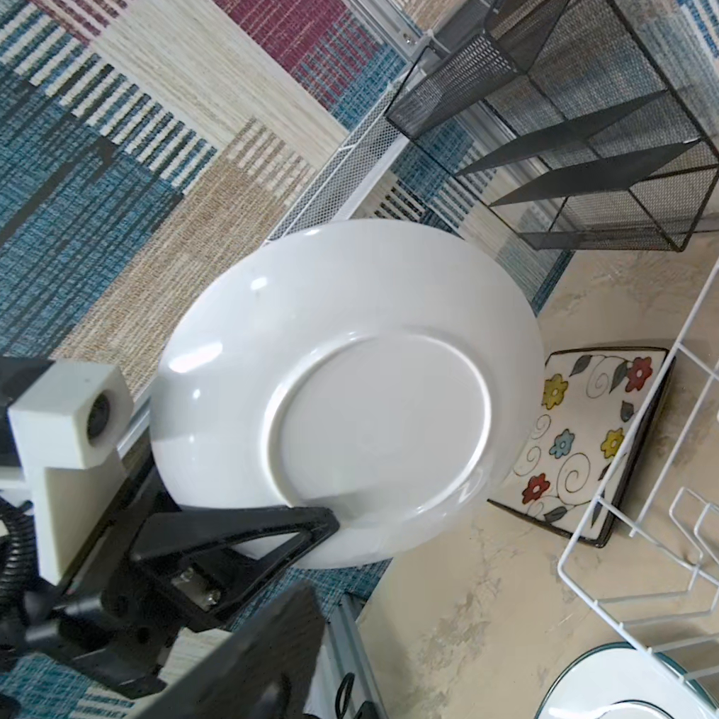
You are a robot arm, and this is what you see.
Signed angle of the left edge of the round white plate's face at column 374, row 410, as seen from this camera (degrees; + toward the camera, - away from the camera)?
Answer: 6
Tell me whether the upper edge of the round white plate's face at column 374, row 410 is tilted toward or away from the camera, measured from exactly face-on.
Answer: toward
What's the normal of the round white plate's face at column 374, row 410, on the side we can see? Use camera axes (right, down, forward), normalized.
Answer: [0.06, 0.37, -0.93]
